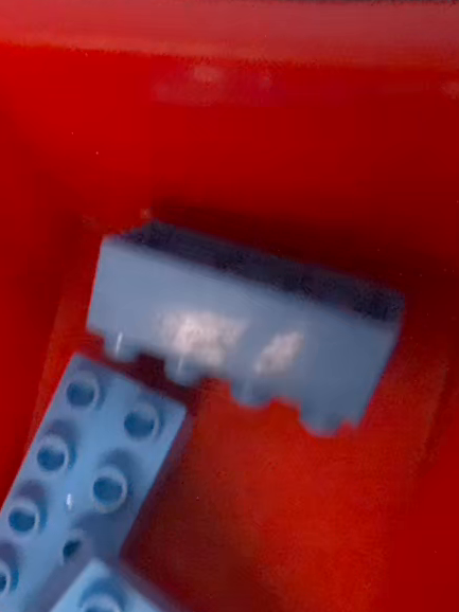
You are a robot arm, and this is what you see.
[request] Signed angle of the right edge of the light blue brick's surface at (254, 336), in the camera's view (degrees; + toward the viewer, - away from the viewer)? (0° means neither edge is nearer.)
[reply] 7
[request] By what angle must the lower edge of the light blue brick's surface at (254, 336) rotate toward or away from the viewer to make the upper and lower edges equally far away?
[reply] Turn it toward the viewer by 3 deg
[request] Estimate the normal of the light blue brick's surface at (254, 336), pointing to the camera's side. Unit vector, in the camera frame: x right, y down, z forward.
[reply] x=-0.15, y=0.02, z=-0.99
